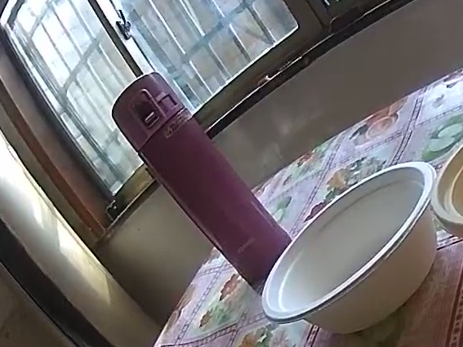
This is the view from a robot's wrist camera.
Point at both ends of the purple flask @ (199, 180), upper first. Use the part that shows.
(128, 86) and (278, 270)
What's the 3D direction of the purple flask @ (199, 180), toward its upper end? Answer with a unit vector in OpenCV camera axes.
[-0.65, -0.75, -0.13]
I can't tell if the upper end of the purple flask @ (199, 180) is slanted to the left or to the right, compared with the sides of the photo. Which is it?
To the left
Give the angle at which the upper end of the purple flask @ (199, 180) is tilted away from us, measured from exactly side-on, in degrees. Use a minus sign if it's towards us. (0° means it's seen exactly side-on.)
-6
